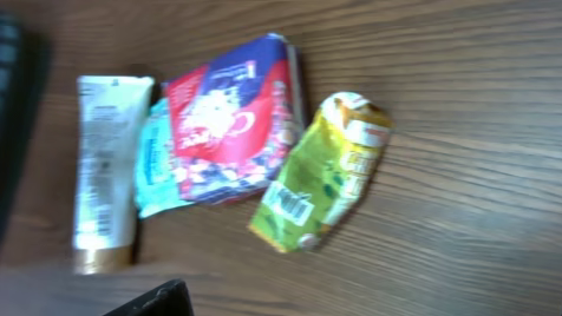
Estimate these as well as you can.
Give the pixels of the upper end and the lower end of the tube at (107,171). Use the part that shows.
(114,72) and (101,273)
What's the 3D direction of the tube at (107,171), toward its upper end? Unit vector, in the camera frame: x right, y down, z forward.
(0.02, -0.99, 0.12)
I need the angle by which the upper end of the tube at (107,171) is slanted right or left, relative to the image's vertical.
4° right.
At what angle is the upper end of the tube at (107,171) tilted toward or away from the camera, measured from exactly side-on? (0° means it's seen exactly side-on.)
5° away.
